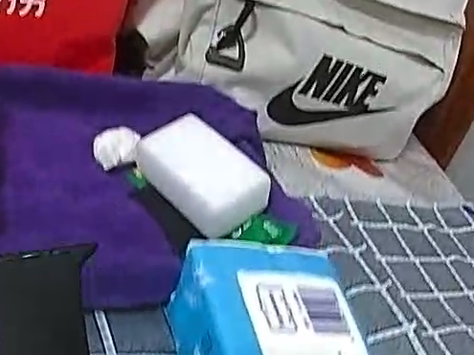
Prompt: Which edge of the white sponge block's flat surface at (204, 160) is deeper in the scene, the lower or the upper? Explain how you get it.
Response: Normal (right, down, forward): x=0.06, y=-0.67, z=-0.74
Result: the upper edge

